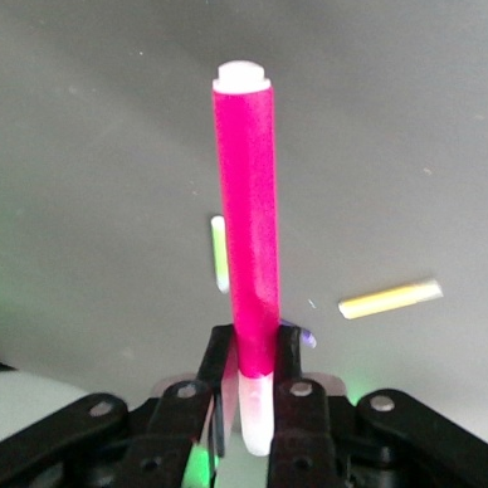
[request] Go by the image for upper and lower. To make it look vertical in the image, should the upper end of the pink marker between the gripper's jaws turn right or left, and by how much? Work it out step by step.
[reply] Ends: upper (242,61); lower (260,455)
Result: turn it 3° right
